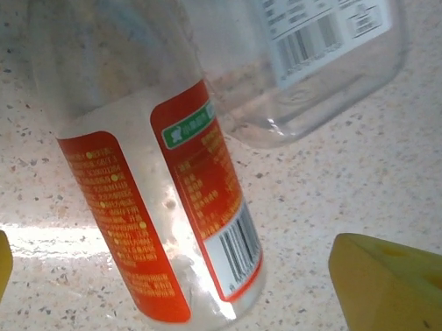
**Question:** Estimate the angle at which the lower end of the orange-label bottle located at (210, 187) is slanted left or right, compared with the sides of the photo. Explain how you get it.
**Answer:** Ends: lower (252, 295); upper (172, 91)
Result: right by 21 degrees

